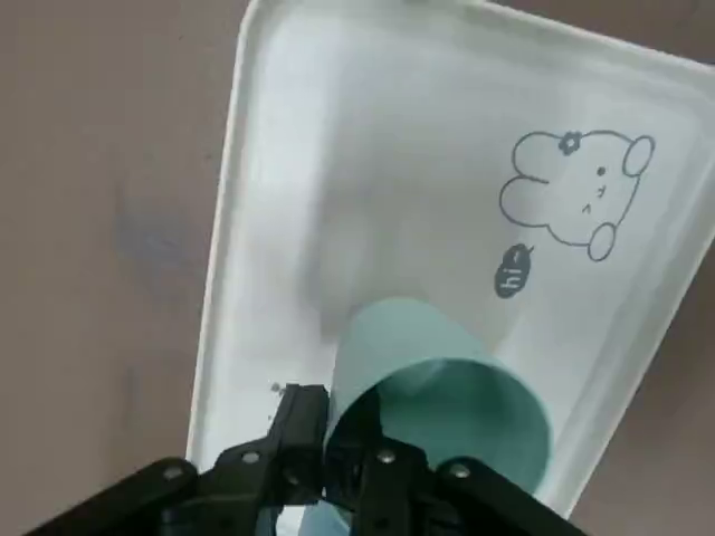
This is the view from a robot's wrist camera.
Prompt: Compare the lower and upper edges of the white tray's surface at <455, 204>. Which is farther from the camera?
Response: lower

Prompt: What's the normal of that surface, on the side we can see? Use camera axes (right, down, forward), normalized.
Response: (0.03, 0.32, -0.95)

